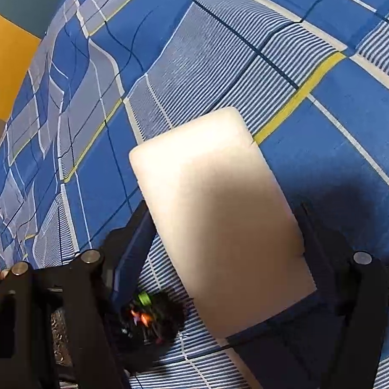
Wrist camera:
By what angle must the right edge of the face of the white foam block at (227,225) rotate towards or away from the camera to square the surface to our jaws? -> Turn it 1 deg towards the camera.
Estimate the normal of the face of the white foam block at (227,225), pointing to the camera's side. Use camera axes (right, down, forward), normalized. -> x=-0.09, y=-0.08, z=-0.99
